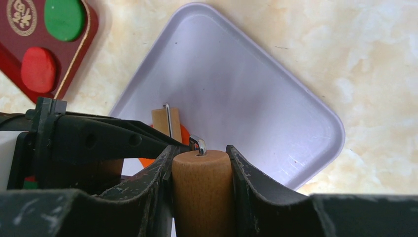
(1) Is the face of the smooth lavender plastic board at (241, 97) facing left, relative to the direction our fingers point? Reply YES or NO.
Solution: YES
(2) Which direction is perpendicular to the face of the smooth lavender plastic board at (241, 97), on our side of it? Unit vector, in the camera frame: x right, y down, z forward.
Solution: (-0.28, 0.19, -0.94)
